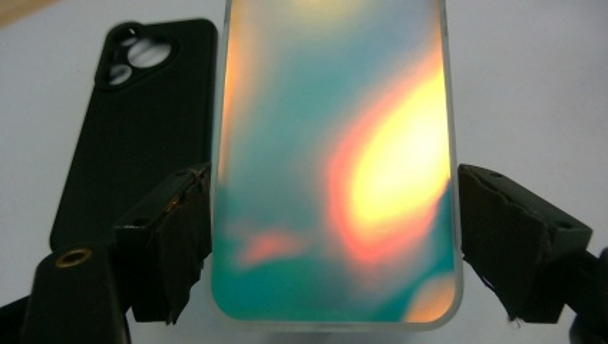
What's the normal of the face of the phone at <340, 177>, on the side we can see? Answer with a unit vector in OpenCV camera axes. (-0.04, -0.16, -0.99)
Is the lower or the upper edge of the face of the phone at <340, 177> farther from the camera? The upper edge.
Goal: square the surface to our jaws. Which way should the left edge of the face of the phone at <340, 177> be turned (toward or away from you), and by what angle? Turn it toward me by 2 degrees.
